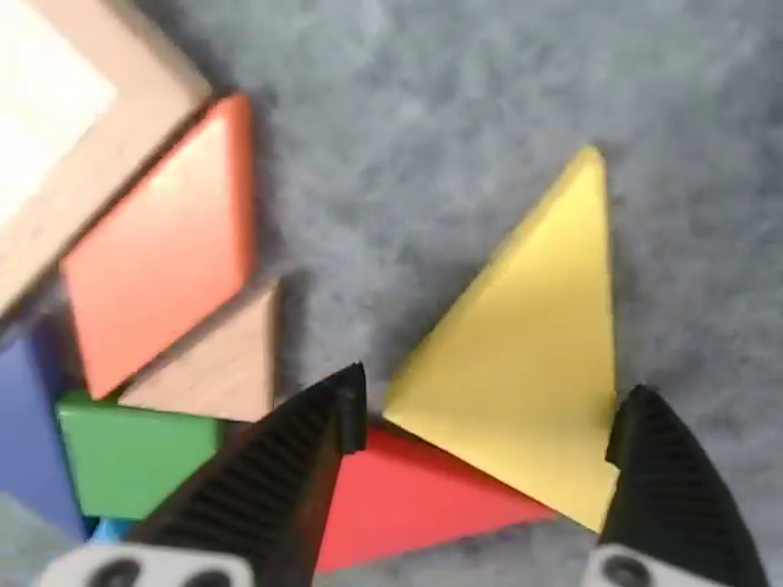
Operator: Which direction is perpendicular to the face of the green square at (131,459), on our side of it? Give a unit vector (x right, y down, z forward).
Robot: x=-0.02, y=0.45, z=-0.89
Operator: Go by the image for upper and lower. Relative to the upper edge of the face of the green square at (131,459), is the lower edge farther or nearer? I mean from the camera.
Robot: farther
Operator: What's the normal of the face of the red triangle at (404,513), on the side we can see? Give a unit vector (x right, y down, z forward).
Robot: x=-0.09, y=0.50, z=-0.86
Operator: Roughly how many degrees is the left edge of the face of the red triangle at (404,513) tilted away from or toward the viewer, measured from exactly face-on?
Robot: 6 degrees away
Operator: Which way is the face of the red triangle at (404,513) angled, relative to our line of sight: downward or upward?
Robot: down
